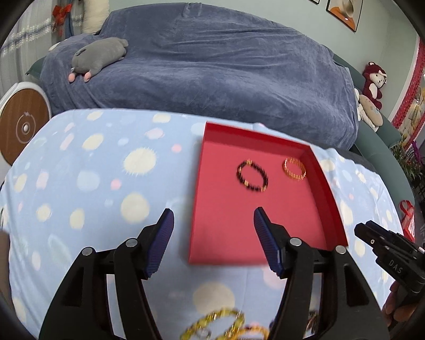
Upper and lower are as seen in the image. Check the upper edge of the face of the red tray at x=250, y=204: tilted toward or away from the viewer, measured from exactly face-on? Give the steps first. Normal (right, down, forward): x=0.17, y=-0.63, z=-0.75
Result: Away from the viewer
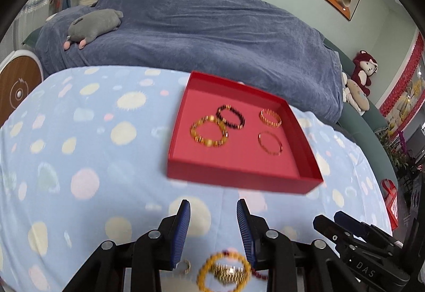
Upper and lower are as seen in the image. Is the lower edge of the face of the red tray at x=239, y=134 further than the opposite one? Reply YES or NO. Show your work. Normal (right, down, forward): x=0.27, y=-0.63, z=-0.73
Result: NO
